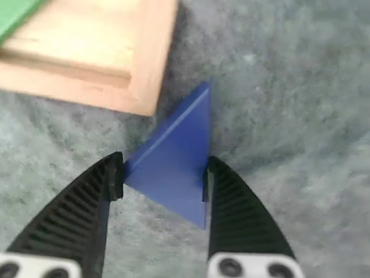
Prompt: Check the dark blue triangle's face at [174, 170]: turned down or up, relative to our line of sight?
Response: down

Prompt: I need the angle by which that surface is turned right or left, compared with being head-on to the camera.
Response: right by 6°

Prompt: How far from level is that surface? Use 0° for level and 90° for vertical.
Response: 5°

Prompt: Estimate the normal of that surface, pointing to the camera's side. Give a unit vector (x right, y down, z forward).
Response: (0.11, 0.55, -0.83)

